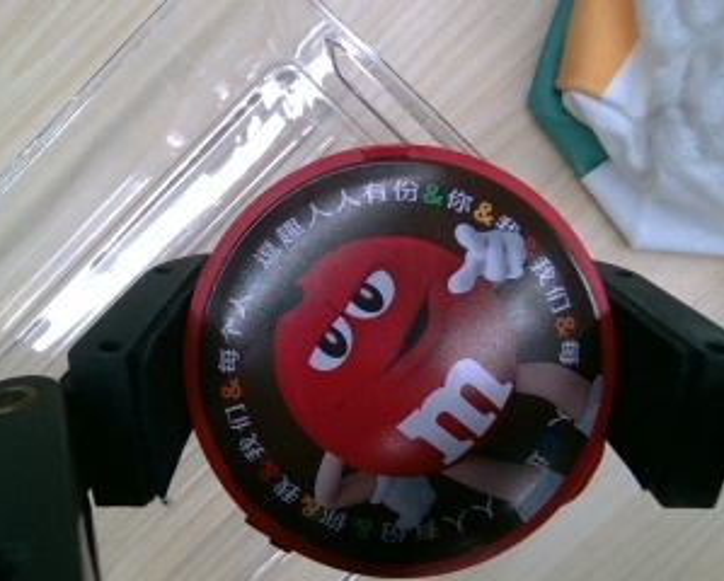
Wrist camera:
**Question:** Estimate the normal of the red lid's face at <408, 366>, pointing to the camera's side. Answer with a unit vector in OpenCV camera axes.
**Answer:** x=0.00, y=0.05, z=-1.00

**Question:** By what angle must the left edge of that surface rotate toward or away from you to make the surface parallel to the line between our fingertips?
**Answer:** turn it toward me by 1°

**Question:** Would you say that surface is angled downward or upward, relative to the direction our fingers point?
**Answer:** upward

